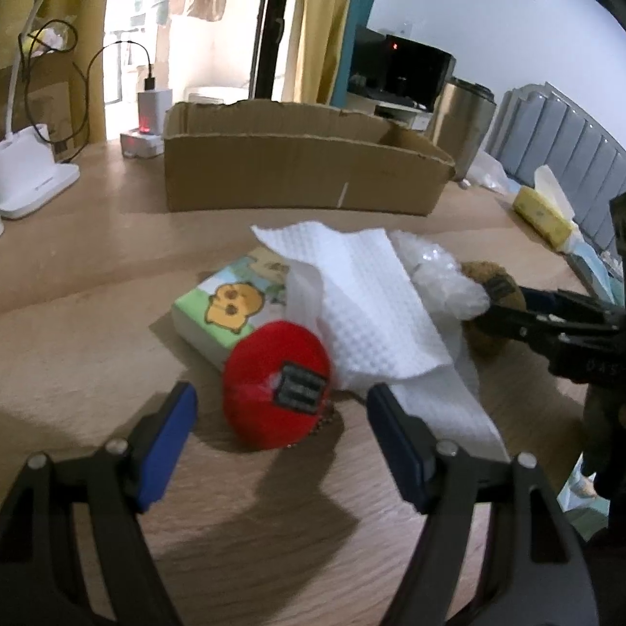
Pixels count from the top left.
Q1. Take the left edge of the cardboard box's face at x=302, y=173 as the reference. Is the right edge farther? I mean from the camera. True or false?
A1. True.

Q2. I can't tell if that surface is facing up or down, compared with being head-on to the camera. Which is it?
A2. Down.

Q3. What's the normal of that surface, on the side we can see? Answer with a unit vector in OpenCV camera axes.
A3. (0.22, 0.86, -0.45)

